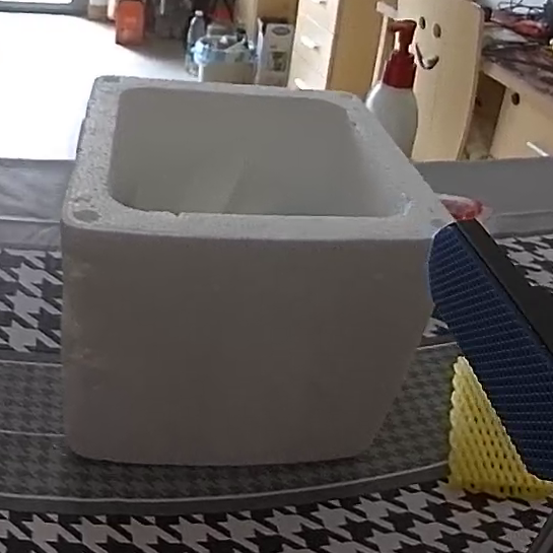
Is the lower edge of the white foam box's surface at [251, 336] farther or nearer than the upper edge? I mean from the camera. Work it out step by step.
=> Normal (right, down, forward): [0.18, 0.61, -0.77]
Result: Farther
